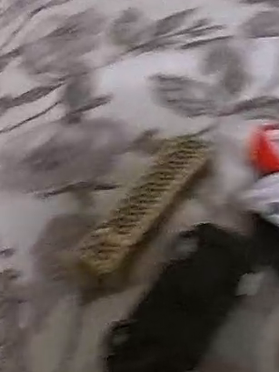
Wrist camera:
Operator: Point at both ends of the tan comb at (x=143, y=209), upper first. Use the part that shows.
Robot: (x=203, y=139) and (x=87, y=282)
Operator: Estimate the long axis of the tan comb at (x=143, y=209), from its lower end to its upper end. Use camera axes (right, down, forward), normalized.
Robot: (0.60, -0.69, 0.41)
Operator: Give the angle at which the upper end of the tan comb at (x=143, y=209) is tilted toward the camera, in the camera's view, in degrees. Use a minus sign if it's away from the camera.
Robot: -23
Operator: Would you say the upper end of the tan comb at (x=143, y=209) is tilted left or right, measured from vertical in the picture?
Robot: right
